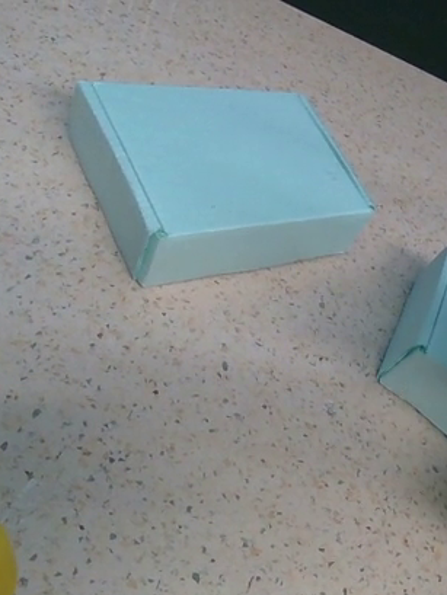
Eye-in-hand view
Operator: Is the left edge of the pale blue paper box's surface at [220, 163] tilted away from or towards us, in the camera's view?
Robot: towards
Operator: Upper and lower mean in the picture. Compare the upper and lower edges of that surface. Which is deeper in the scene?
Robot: upper
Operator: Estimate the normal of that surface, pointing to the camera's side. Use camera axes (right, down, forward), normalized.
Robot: [0.36, -0.54, -0.76]
